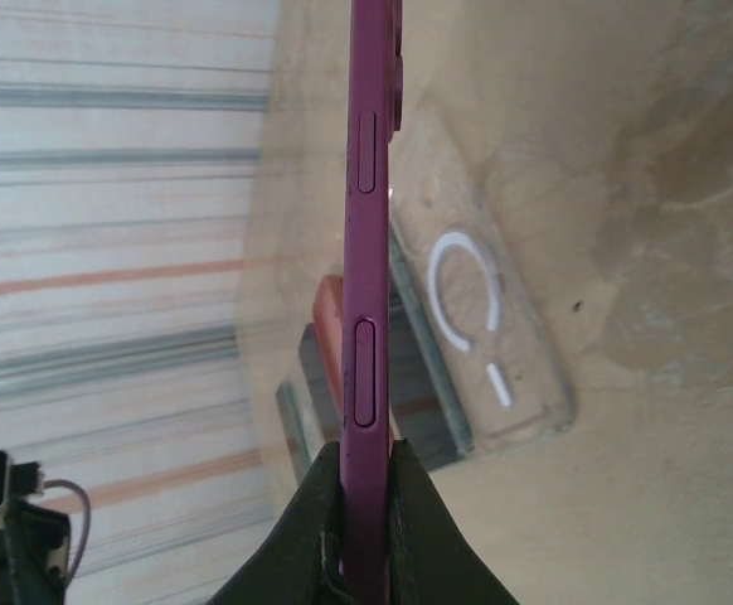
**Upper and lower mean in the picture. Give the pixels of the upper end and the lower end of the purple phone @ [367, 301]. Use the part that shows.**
[373, 0] and [360, 604]

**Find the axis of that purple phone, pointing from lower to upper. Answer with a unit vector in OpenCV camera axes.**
x=0.02, y=-0.97, z=0.25

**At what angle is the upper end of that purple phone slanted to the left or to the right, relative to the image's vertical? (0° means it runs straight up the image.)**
to the right by 1 degree

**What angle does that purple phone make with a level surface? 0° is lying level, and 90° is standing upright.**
14 degrees

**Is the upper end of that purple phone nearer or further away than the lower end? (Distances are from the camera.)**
further away

